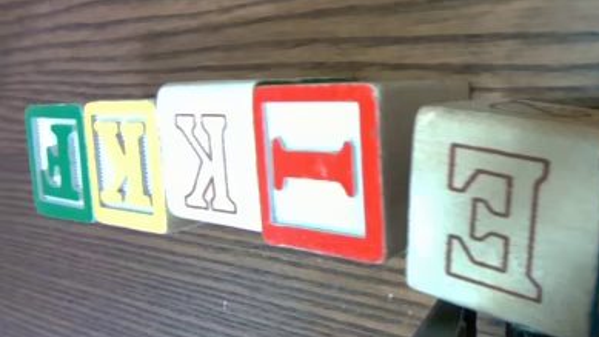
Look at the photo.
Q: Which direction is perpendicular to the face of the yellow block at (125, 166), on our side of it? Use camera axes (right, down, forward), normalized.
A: (-0.73, 0.16, -0.67)
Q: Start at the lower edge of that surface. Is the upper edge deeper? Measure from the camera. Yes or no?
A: No
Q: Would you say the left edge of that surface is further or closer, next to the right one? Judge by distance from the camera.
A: Further
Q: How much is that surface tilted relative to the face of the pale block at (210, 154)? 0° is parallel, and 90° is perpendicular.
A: 0 degrees
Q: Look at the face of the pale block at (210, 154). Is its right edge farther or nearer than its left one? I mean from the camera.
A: Nearer
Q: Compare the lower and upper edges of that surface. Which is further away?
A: Lower
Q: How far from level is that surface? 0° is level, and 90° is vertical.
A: 0 degrees
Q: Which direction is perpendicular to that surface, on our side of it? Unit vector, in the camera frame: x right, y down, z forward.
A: (-0.73, 0.16, -0.67)
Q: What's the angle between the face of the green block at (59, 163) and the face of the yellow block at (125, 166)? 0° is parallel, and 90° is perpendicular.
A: 1 degree
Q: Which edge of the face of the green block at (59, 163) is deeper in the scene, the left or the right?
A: Left
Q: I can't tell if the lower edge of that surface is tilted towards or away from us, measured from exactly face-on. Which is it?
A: Away
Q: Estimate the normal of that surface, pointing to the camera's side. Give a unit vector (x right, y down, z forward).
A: (-0.74, 0.15, -0.66)
